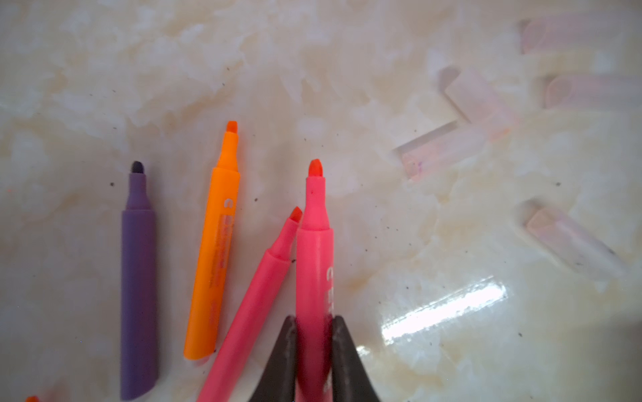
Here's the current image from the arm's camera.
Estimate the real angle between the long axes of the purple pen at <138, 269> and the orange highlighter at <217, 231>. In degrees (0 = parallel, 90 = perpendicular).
10 degrees

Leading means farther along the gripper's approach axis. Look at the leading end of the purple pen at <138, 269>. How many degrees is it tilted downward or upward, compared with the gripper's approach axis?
60 degrees up

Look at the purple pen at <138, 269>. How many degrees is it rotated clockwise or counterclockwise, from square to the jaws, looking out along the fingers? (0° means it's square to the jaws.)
3 degrees CCW

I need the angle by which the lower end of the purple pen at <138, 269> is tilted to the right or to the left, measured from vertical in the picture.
0 degrees

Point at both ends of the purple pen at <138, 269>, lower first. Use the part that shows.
<138, 397> and <138, 161>

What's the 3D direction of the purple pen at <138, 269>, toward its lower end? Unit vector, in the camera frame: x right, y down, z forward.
[0.04, 1.00, -0.05]

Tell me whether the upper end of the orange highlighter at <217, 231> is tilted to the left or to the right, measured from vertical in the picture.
right

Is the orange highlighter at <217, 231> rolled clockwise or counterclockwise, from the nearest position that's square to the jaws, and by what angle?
9 degrees CW

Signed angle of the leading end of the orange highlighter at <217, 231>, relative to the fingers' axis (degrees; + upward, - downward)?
60

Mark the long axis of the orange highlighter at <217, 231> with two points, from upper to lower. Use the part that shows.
<234, 121> and <198, 360>

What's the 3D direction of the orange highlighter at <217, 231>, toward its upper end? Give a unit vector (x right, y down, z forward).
[0.13, -0.99, 0.06]

